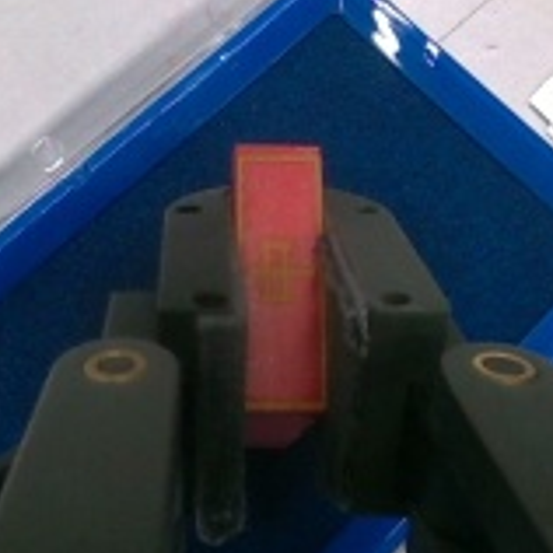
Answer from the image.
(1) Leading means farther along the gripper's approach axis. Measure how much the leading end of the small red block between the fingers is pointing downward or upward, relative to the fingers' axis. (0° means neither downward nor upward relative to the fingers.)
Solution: Up by 62 degrees.
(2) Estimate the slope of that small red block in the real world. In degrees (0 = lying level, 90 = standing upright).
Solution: 2 degrees.
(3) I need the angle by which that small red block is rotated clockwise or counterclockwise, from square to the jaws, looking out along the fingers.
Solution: CCW by 3 degrees.
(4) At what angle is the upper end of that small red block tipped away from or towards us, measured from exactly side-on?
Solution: Away by 14 degrees.
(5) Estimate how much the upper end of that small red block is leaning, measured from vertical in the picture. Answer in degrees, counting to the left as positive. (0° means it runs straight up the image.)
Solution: 3
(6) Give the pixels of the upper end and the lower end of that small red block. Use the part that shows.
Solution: <274, 142> and <292, 445>
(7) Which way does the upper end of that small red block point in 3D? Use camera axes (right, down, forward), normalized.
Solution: [-0.06, -0.97, 0.25]
